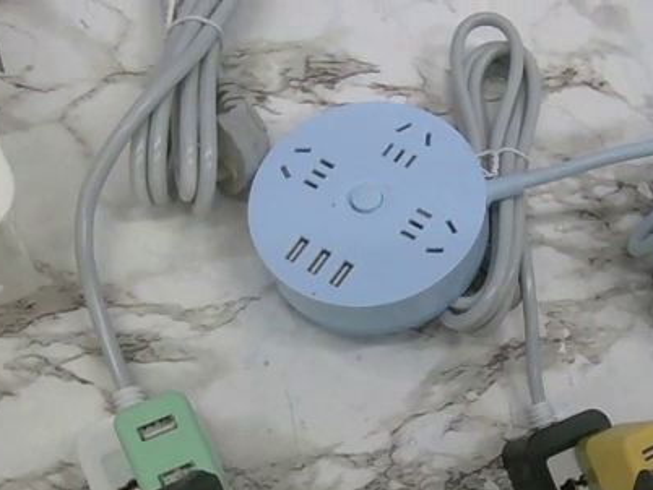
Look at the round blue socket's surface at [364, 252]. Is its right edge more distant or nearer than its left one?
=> nearer
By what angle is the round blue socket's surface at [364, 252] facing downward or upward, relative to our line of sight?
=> 30° up
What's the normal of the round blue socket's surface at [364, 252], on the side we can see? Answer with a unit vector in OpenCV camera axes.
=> x=-0.20, y=-0.51, z=-0.84
